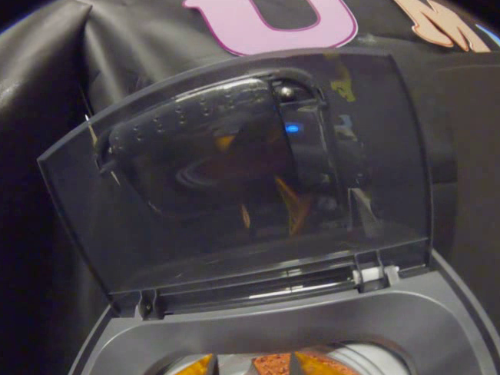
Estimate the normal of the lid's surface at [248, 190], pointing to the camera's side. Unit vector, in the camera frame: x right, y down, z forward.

[-0.04, 0.23, -0.97]

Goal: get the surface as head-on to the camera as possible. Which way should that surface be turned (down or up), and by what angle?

Turn it 14° up.

